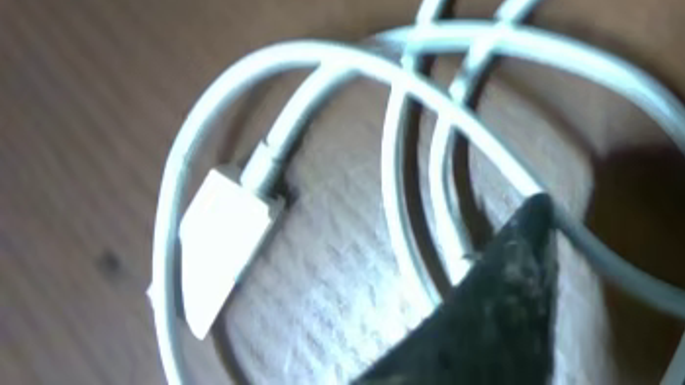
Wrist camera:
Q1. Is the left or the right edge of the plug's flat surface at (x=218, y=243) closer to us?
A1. right

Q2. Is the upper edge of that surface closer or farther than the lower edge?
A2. closer

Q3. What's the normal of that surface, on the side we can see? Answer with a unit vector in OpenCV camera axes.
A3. x=-0.48, y=0.14, z=-0.87

